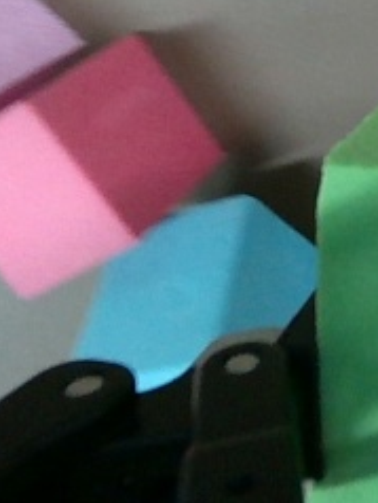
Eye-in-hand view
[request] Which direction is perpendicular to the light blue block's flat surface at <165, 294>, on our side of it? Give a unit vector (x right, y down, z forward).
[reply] [-0.65, -0.45, -0.61]
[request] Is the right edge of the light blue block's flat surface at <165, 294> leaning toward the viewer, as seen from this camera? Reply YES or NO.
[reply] YES
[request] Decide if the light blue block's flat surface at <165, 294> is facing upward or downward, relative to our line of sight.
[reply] Upward
